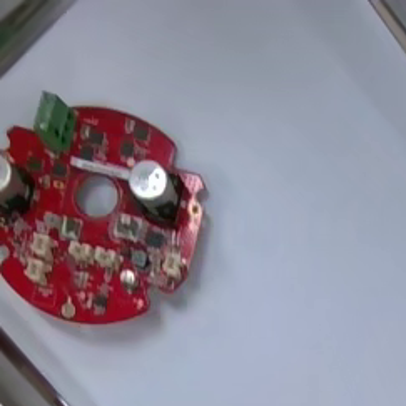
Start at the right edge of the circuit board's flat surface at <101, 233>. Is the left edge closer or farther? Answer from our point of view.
farther
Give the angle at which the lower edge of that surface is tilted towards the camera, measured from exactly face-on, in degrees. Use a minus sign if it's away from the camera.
22
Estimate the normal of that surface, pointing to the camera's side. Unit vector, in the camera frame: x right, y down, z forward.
[-0.23, -0.41, -0.88]
